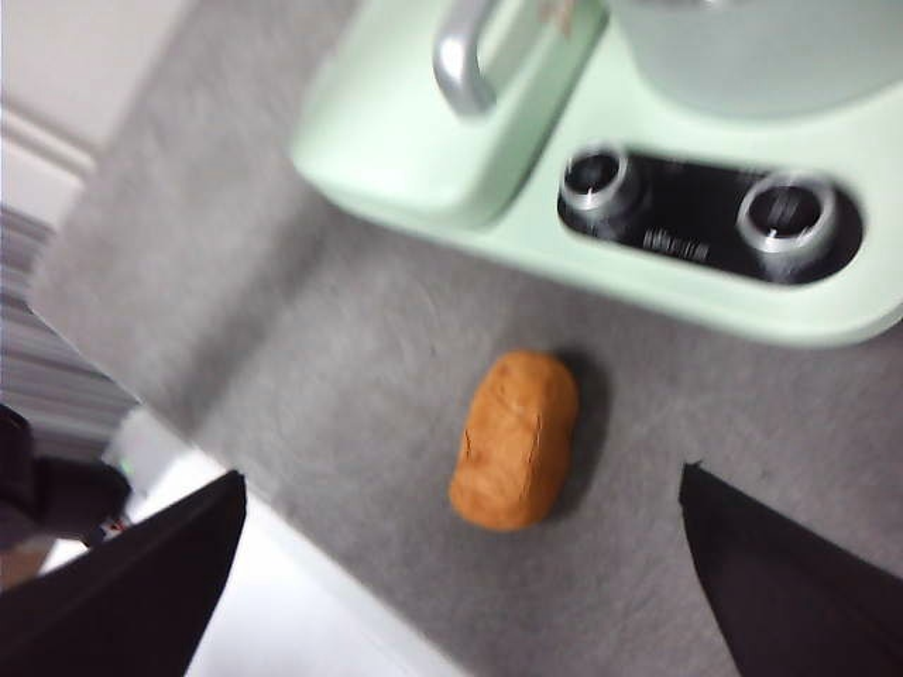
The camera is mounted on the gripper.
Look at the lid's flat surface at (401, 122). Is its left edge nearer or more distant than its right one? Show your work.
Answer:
Normal (right, down, forward): x=-0.54, y=-0.29, z=-0.79
Result: More distant.
